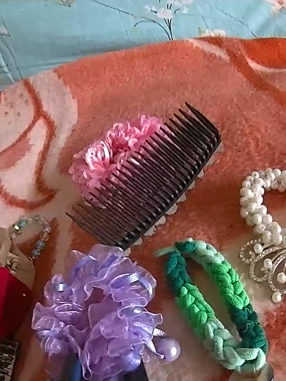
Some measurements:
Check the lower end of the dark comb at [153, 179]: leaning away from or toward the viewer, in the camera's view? Toward.
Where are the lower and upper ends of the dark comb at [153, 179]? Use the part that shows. [99, 242] and [208, 119]
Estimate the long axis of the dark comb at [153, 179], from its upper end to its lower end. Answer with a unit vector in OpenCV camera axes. (-0.61, 0.71, -0.36)
